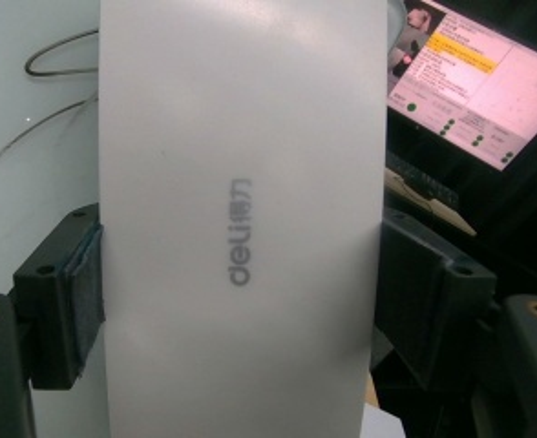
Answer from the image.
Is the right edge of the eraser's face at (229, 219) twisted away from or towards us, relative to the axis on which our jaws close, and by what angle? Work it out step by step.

Normal (right, down, forward): (0.17, 0.10, -0.98)
Line between the fingertips: (0.99, 0.01, 0.17)
Result: 0 degrees

